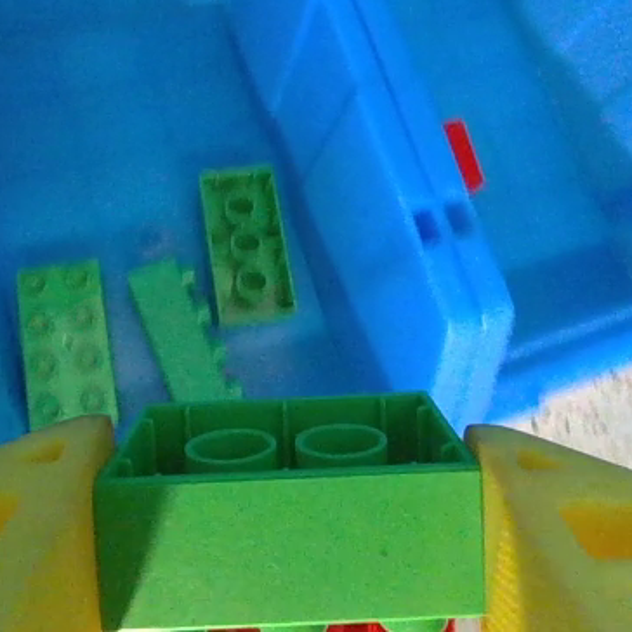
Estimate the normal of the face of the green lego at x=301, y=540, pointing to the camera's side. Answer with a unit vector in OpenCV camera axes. x=0.09, y=0.08, z=-0.99
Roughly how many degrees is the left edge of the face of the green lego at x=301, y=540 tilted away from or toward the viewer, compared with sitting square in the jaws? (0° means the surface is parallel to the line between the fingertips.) toward by 4°
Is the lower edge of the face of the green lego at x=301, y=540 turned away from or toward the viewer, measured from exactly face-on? away
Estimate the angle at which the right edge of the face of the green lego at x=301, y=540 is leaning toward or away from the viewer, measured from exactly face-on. away by 4°
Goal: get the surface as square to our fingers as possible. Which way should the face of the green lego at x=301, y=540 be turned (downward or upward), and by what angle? turn it down by 31°
